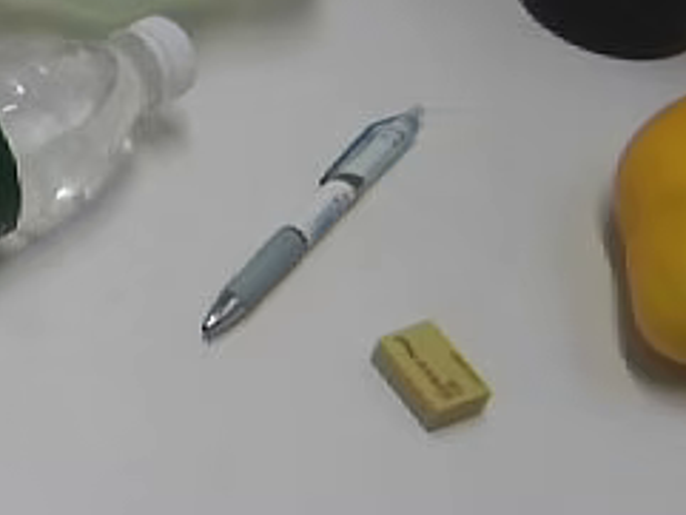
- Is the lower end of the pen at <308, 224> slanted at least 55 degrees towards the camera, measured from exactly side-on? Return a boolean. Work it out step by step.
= Ends: lower <204, 338>; upper <418, 105>
Axis, upper to lower (right, down, forward): x=-0.47, y=0.55, z=-0.69
Result: false
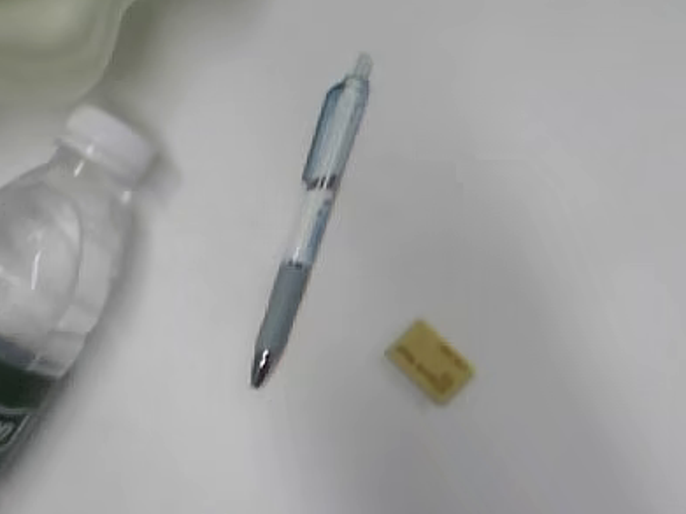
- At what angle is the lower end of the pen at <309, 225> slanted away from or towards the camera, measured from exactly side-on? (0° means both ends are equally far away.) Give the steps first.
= Ends: lower <259, 388>; upper <360, 52>
Axis, upper to lower (right, down, forward): x=-0.29, y=0.95, z=-0.09
Result: 7 degrees towards
